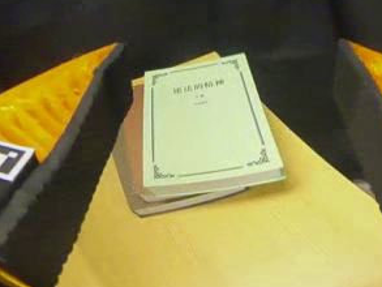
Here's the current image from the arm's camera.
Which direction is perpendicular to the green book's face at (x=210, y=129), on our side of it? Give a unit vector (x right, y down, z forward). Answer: x=-0.29, y=-0.51, z=-0.81
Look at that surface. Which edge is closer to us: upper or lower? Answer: Lower.
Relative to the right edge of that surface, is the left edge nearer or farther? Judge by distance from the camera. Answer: Farther.
